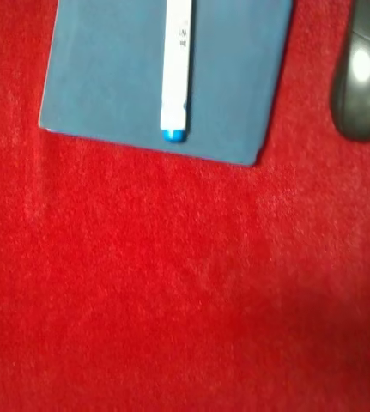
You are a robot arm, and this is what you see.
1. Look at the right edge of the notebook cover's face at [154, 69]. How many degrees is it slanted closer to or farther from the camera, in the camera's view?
0 degrees
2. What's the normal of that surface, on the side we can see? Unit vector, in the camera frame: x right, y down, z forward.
x=0.07, y=0.07, z=-1.00
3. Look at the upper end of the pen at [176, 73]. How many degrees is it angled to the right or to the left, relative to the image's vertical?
To the right by 3 degrees
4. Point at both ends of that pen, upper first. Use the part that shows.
[180, 0] and [172, 142]
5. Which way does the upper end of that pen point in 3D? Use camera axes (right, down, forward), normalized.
x=0.06, y=-1.00, z=-0.07
